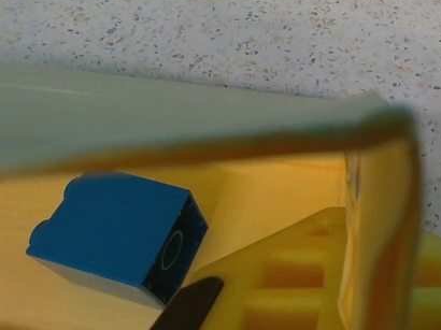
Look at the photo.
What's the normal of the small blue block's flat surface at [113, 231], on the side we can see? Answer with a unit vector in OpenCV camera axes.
[-0.20, -0.41, -0.89]
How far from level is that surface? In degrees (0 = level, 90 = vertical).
1 degree
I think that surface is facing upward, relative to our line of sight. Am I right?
Yes
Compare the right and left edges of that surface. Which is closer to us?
The right edge
